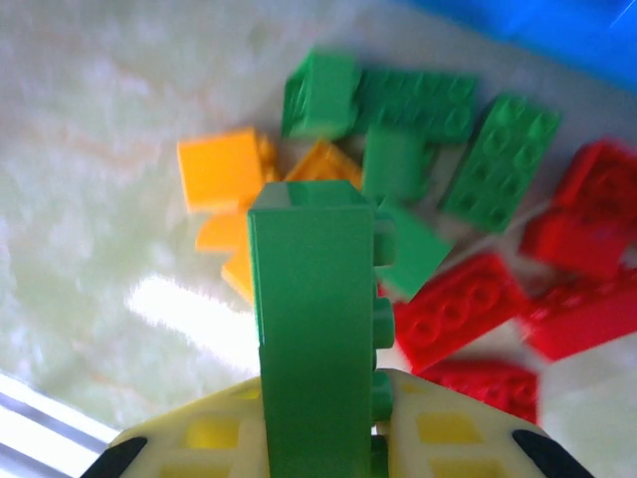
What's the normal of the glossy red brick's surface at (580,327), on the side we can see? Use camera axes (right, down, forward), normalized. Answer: [-0.09, 0.04, -1.00]
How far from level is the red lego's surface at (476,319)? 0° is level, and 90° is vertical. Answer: 6 degrees.
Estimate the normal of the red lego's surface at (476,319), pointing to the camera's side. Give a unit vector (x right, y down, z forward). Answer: [-0.13, -0.04, -0.99]
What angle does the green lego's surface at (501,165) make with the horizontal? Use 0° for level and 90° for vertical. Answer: 2 degrees.
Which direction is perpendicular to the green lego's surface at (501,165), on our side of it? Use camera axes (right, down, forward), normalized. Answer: [-0.11, 0.04, -0.99]
